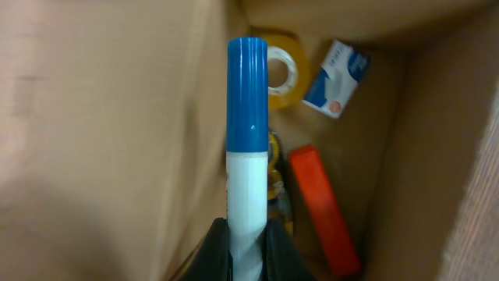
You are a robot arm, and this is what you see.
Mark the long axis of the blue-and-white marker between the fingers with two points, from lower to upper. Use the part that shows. (245, 280) and (248, 37)
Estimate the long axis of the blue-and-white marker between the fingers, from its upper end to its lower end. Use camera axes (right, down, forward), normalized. [-0.01, 1.00, -0.02]
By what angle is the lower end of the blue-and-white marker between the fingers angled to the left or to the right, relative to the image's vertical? left by 1°
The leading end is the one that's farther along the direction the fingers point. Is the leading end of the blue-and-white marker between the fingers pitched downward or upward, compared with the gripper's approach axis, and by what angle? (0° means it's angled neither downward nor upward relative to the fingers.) up by 63°
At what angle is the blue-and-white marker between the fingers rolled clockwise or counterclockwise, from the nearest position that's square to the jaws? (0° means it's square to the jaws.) 0°
